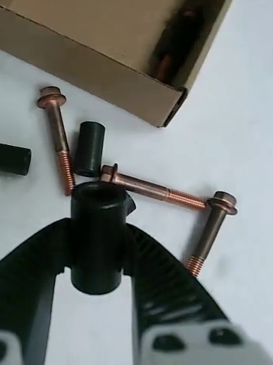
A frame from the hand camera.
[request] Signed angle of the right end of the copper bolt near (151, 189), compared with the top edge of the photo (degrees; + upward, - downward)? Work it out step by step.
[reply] Ends: right (205, 206); left (100, 173)
Result: -18
